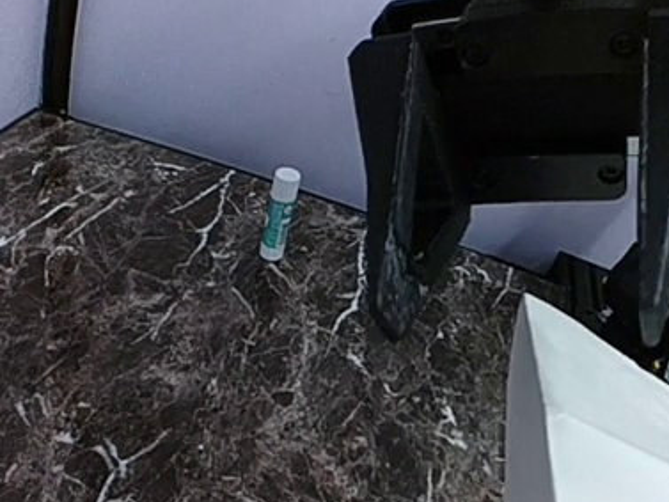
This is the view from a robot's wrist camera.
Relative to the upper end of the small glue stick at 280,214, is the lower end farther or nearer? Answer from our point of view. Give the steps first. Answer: Ends: lower 270,261; upper 290,167
Axis, upper to lower (right, down, forward): (-0.21, 0.78, 0.58)
Result: farther
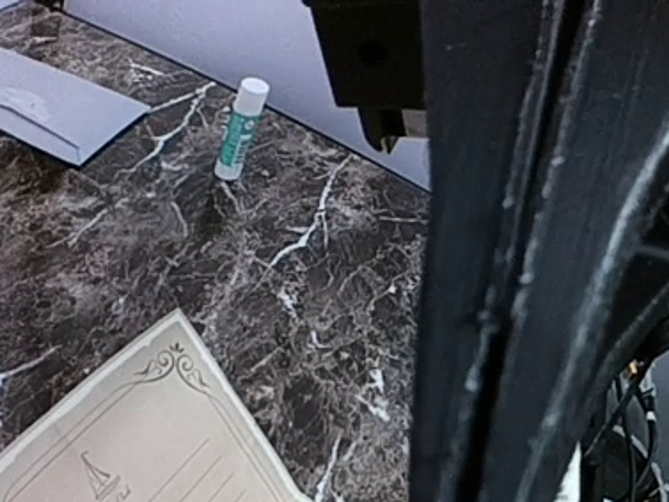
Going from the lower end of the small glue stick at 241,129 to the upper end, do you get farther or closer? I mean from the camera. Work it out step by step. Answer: Ends: upper 258,79; lower 225,180
Axis, lower to upper (right, down, forward): (0.31, -0.72, -0.62)
Result: closer
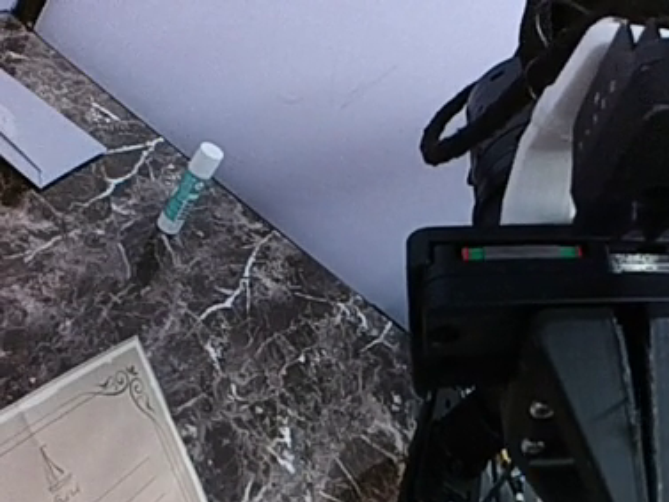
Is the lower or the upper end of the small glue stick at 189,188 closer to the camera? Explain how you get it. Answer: Ends: upper 215,145; lower 165,232
Axis, lower to upper (right, down, forward): (0.56, -0.71, -0.43)
Result: upper
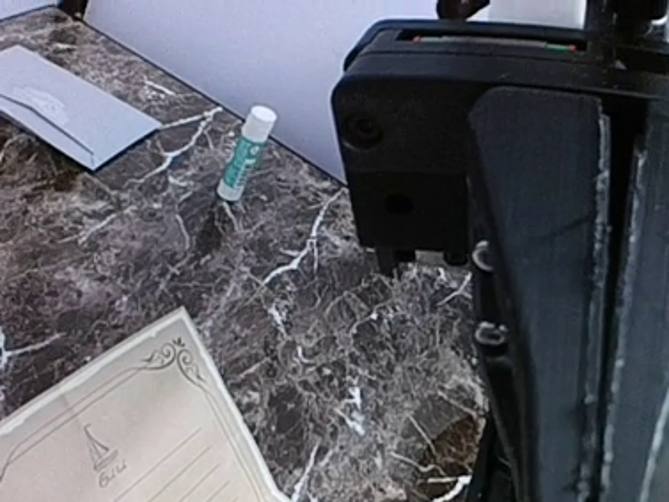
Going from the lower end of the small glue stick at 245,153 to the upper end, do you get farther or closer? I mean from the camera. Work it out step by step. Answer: Ends: upper 267,106; lower 225,201
Axis, lower to upper (right, down, forward): (0.41, -0.72, -0.56)
Result: closer
